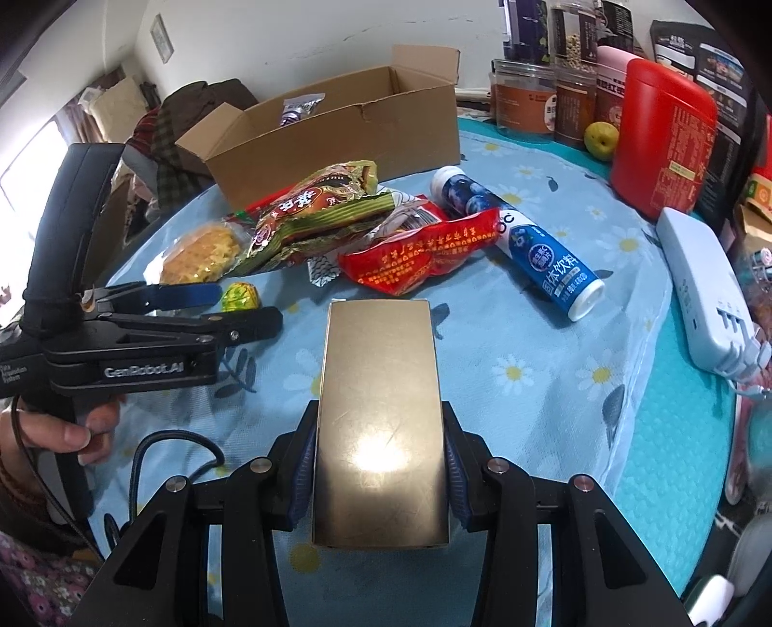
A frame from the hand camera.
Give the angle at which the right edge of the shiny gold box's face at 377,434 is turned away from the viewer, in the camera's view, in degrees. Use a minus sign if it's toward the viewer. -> -2
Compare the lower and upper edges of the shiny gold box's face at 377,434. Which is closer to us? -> Lower
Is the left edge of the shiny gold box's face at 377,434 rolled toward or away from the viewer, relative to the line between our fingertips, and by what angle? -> 1° away
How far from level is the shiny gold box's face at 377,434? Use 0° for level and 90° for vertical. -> 10°
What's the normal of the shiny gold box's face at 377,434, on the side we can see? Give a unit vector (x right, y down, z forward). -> [0.00, -0.63, -0.78]
